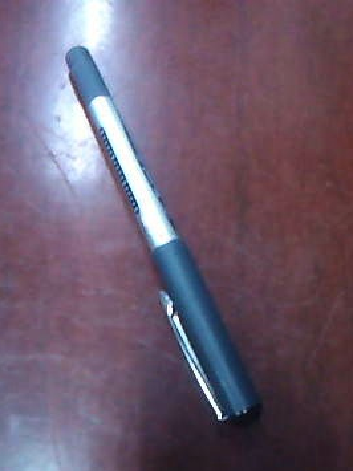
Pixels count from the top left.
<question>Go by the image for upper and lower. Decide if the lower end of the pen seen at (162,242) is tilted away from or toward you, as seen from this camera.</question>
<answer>Toward me</answer>
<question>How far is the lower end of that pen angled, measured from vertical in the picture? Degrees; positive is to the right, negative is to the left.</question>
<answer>25</answer>
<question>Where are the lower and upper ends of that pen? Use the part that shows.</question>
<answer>(243,420) and (73,48)</answer>
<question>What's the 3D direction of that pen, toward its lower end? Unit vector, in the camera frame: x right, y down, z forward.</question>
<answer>[0.39, 0.83, -0.38]</answer>
